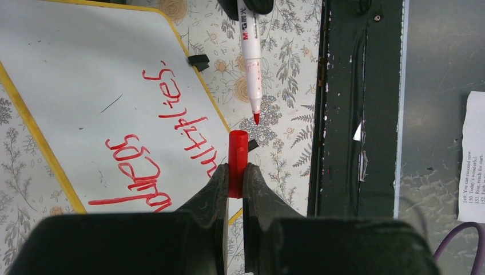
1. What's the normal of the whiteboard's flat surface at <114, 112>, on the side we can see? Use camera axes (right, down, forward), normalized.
x=0.69, y=-0.36, z=-0.63
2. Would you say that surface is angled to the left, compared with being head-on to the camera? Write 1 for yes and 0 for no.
0
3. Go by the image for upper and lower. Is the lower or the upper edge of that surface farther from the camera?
upper
